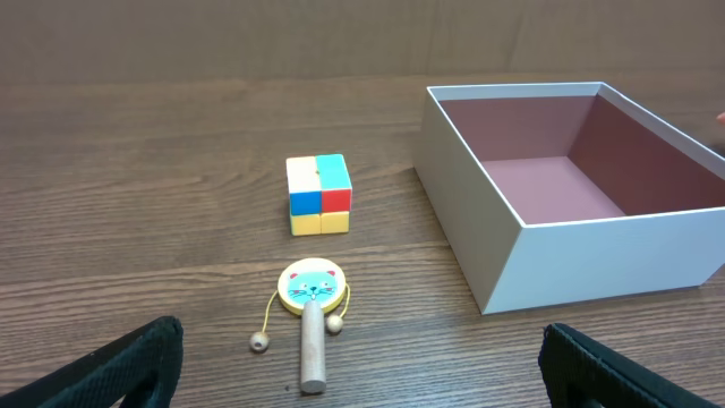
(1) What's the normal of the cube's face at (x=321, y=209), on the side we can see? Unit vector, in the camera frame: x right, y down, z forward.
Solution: (0.16, 0.66, -0.73)
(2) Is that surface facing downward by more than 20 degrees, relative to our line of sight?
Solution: yes
